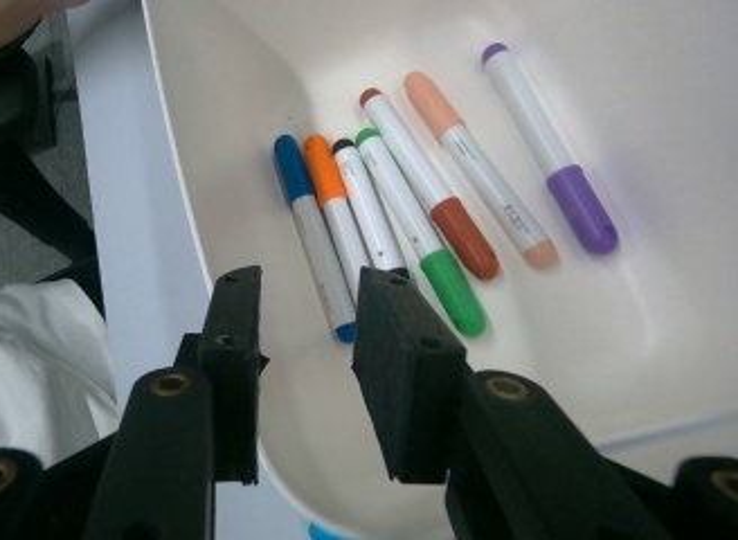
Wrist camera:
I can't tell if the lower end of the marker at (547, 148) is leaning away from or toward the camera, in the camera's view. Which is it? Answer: Toward the camera
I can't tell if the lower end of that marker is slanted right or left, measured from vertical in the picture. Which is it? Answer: Right
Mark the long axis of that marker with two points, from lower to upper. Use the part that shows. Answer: (608, 253) and (489, 46)
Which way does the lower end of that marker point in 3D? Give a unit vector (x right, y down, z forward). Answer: x=0.32, y=0.90, z=-0.30
